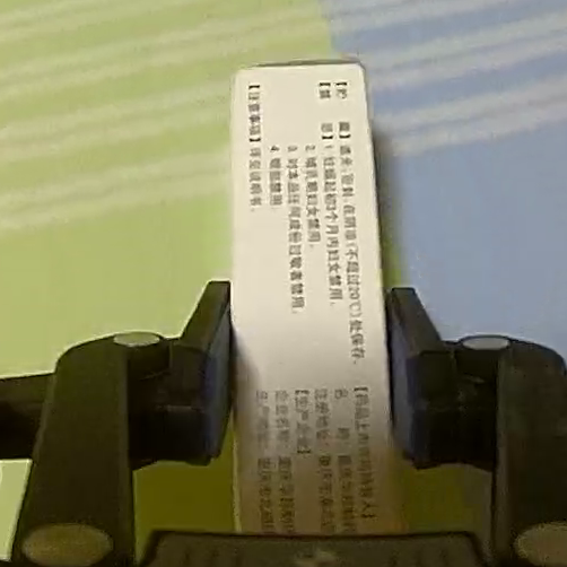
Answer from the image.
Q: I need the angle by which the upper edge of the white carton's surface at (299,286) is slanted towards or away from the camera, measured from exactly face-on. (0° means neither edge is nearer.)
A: 12° away
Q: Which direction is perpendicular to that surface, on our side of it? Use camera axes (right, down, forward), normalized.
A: x=-0.03, y=-0.21, z=-0.98
